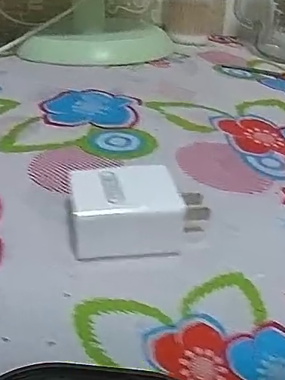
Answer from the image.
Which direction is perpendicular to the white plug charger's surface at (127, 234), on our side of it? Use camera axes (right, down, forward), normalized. (0.16, 0.47, -0.87)
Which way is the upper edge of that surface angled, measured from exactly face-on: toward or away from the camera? Toward.
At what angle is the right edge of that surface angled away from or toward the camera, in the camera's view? 9 deg away.
